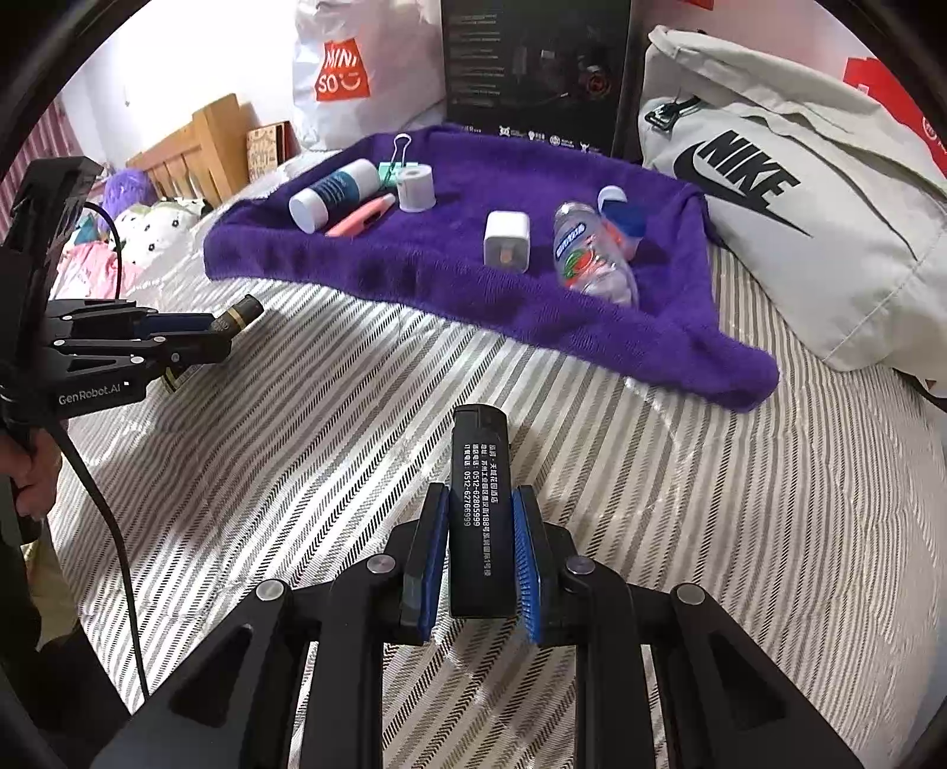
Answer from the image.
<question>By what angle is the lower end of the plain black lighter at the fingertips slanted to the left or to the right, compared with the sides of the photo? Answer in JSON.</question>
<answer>{"direction": "none", "degrees": 0}</answer>
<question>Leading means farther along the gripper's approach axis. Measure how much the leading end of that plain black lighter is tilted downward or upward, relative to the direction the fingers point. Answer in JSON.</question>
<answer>{"direction": "up", "degrees": 46}</answer>
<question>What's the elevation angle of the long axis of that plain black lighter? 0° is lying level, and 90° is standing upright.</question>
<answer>4°</answer>
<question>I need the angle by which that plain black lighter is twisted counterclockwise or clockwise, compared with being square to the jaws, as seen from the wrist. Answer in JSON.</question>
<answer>{"direction": "CCW", "degrees": 1}</answer>
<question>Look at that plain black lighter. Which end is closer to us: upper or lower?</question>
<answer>lower</answer>
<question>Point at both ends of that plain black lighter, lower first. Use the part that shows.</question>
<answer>column 481, row 619 and column 480, row 404</answer>
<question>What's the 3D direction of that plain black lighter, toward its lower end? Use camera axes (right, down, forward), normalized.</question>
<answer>x=0.00, y=0.85, z=-0.52</answer>
